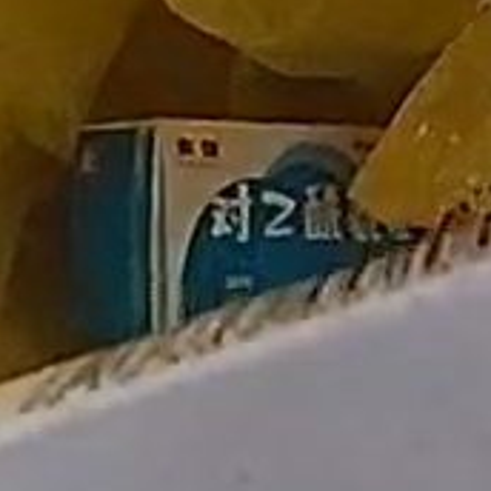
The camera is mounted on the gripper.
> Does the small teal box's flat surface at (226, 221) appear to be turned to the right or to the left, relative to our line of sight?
Right
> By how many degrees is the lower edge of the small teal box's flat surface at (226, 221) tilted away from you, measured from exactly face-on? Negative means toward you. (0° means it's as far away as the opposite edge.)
-4
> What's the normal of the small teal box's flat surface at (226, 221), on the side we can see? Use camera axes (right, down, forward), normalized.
[0.34, -0.06, -0.94]
